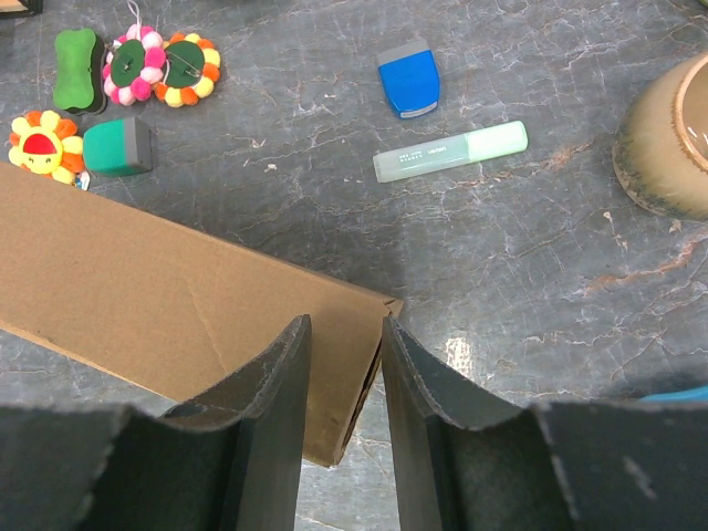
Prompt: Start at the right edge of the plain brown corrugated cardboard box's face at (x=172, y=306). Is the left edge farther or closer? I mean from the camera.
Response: farther

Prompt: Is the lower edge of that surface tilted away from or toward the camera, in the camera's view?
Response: toward

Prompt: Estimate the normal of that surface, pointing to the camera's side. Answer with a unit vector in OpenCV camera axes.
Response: x=-0.08, y=-0.30, z=-0.95

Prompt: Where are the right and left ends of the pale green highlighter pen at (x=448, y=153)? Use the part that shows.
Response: (x=526, y=135) and (x=375, y=170)

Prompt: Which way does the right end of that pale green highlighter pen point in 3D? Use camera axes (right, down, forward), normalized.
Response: x=0.97, y=-0.20, z=-0.14

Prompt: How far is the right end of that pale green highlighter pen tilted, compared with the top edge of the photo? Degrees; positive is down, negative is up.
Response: -13

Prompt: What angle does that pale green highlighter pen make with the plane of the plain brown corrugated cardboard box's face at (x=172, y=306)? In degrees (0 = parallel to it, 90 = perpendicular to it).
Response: 7 degrees

